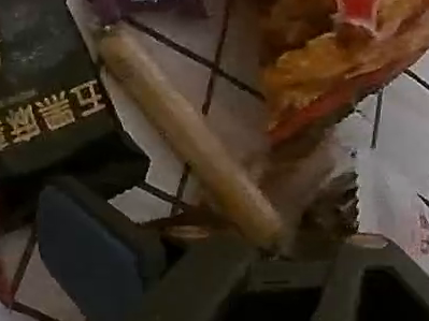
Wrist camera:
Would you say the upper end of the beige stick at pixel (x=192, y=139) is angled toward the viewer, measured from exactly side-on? yes
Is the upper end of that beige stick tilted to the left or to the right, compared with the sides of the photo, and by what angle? 39 degrees to the left
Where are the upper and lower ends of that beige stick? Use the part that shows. (x=104, y=33) and (x=277, y=247)
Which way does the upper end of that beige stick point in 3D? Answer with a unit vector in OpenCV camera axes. x=-0.63, y=-0.75, z=-0.18
